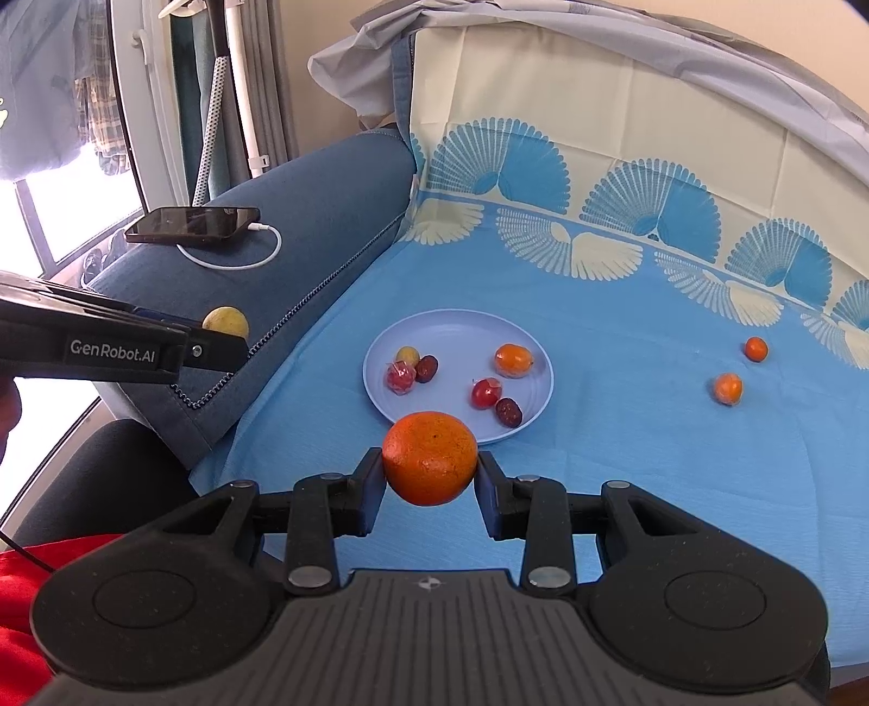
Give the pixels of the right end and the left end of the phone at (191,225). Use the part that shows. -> (259,222) and (124,231)
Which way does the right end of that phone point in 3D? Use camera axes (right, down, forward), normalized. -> [0.99, 0.05, 0.11]
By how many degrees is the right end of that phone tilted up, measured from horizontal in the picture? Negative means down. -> 4
